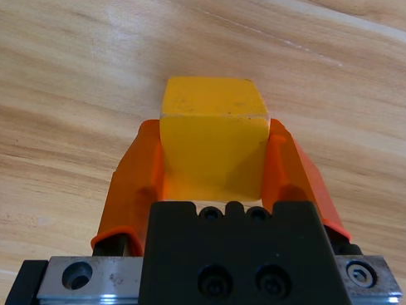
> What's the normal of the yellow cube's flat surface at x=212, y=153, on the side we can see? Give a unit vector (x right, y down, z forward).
[0.02, 0.57, -0.82]
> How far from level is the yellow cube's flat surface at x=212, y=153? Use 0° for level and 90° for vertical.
2 degrees
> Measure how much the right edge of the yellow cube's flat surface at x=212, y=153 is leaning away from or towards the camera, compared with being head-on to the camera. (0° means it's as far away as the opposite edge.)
Away by 3 degrees
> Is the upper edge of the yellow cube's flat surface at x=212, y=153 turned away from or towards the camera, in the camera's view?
Towards
